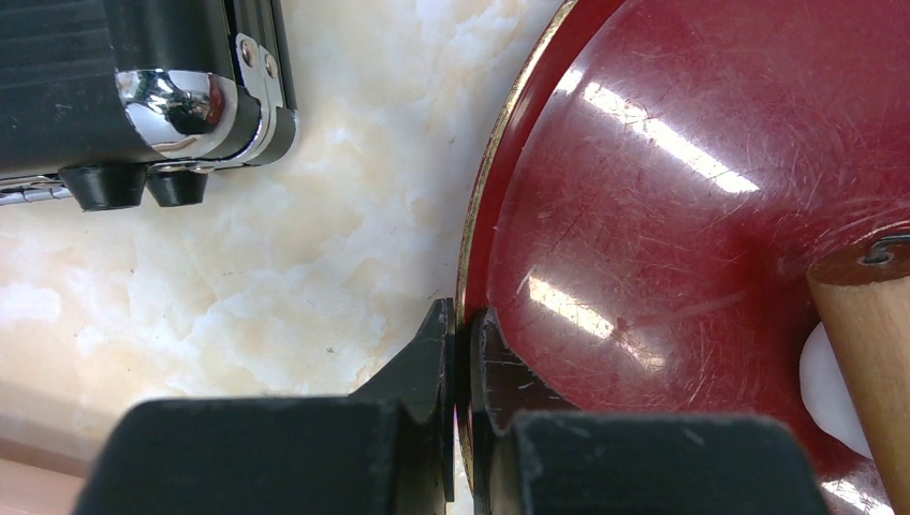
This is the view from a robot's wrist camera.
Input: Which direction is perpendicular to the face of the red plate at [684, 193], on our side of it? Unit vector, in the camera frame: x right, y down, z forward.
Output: [0.00, 0.15, -0.99]
